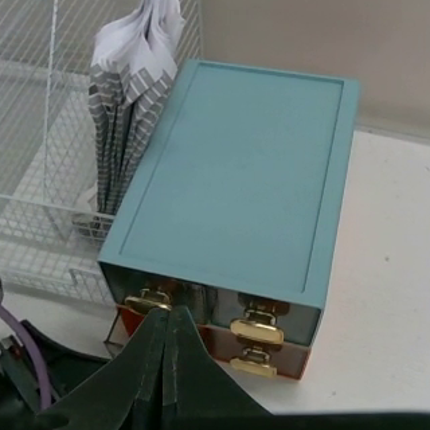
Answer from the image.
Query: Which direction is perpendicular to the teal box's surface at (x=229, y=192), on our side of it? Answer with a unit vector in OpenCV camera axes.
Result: [-0.03, -0.60, -0.80]
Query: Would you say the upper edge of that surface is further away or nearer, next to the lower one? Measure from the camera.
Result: further away
